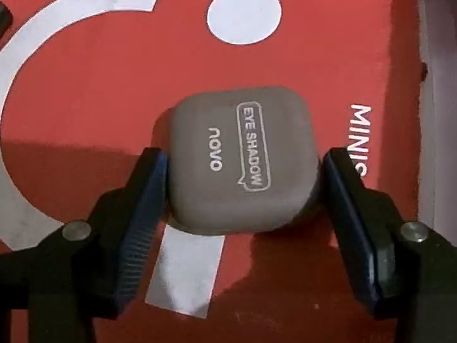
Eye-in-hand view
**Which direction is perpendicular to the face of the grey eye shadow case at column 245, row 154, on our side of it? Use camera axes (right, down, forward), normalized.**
x=-0.09, y=-0.37, z=-0.92

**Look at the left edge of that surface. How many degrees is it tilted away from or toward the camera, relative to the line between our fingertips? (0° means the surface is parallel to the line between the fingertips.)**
4 deg away

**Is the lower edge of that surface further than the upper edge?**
no

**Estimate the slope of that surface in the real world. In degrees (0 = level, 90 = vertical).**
4 deg

